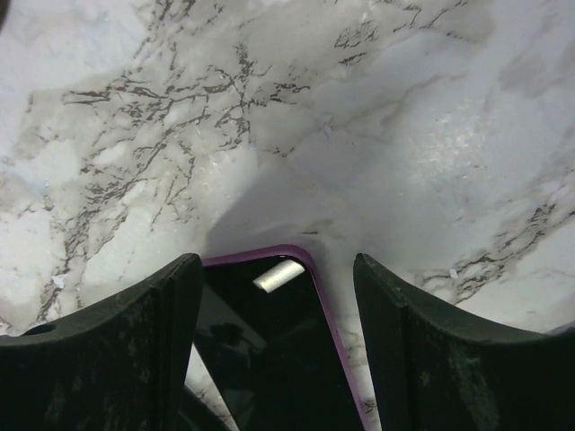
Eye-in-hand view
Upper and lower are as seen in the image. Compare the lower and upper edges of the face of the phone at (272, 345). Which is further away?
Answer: Lower.
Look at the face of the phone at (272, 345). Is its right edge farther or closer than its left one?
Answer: Closer.
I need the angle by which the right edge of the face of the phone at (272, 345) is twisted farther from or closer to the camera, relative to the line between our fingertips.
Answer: Closer by 8°.
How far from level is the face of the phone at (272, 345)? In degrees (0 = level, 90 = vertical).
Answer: 1°.
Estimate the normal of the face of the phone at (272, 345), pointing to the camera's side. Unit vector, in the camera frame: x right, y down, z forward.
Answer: x=-0.14, y=0.36, z=-0.92
